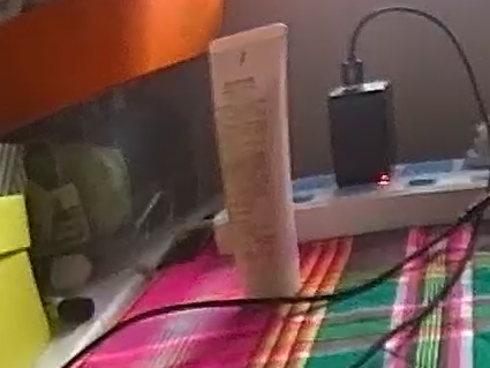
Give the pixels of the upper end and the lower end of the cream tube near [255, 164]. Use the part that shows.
[248, 29] and [272, 299]
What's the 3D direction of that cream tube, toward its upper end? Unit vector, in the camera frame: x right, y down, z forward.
(-0.17, -0.98, -0.12)
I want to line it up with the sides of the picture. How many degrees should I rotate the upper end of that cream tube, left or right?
turn it right by 5 degrees
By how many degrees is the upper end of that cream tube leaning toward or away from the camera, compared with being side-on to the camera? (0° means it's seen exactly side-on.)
toward the camera by 6 degrees
